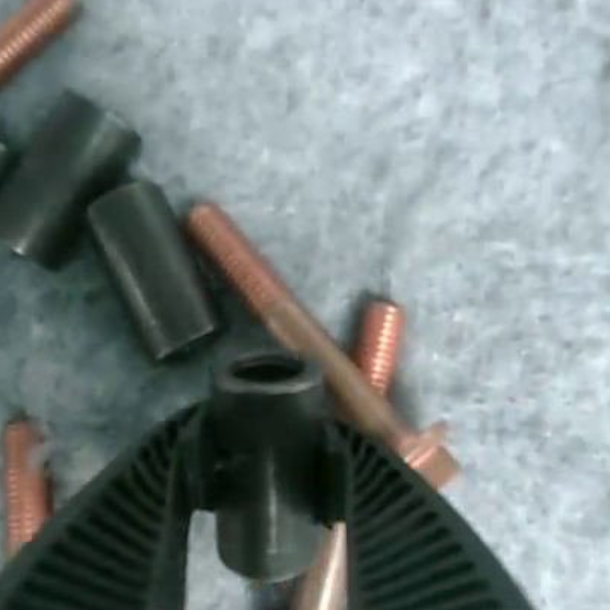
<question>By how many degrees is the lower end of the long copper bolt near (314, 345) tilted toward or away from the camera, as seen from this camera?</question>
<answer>Toward by 7°</answer>
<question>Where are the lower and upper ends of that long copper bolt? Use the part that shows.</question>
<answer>(441, 487) and (192, 208)</answer>
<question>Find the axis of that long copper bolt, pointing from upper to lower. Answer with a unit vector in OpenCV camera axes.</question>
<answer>(0.66, 0.73, -0.17)</answer>
